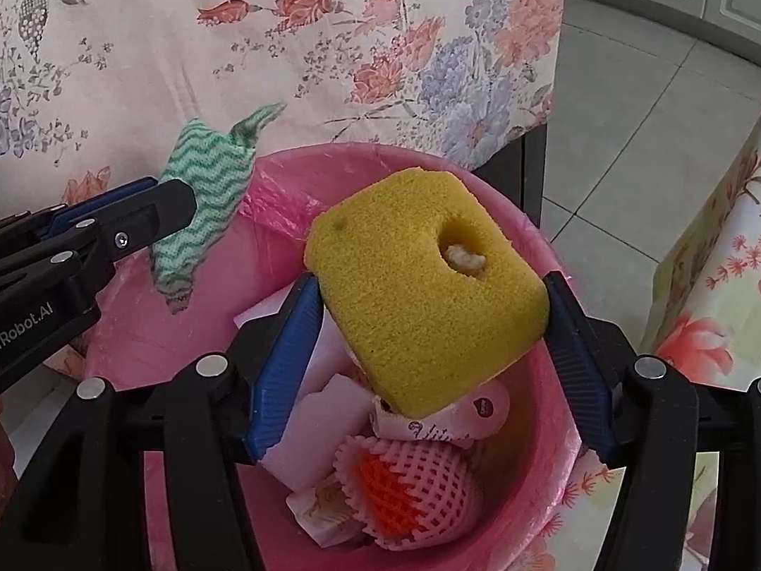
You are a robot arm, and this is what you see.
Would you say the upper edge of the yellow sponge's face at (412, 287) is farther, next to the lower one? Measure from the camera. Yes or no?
yes
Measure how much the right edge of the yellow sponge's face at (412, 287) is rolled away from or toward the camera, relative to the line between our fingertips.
5° toward
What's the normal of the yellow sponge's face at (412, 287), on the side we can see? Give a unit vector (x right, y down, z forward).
x=-0.17, y=-0.39, z=-0.91
